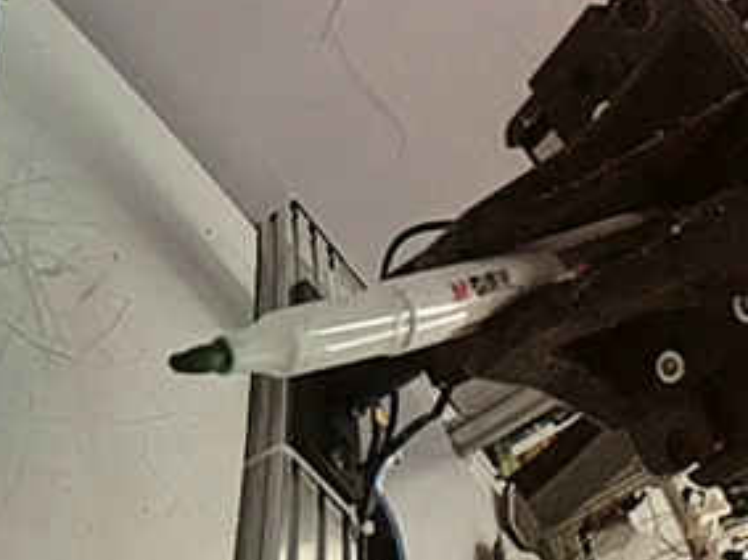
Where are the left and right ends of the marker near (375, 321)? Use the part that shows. (172, 372) and (577, 258)
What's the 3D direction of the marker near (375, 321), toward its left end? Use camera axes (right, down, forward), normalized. x=-0.70, y=0.16, z=-0.69
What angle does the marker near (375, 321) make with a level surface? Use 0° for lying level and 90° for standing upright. 30 degrees
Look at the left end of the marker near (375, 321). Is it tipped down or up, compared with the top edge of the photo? down
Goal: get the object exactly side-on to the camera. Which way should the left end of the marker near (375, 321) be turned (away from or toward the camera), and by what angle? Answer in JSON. {"turn": "away", "degrees": 46}
